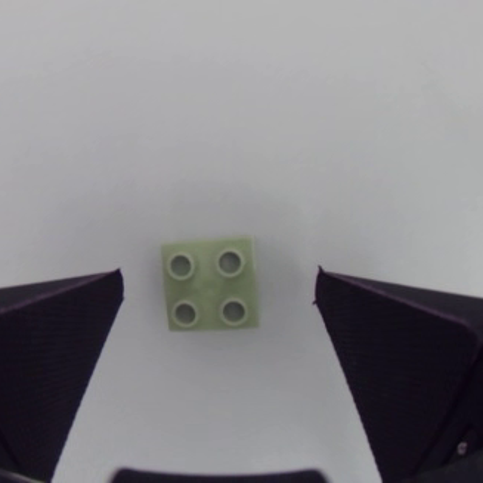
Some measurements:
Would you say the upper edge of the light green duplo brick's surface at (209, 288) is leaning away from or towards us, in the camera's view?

Towards

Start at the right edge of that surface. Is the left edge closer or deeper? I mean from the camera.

Deeper

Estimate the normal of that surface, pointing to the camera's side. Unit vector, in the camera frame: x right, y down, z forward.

[-0.08, 0.11, -0.99]

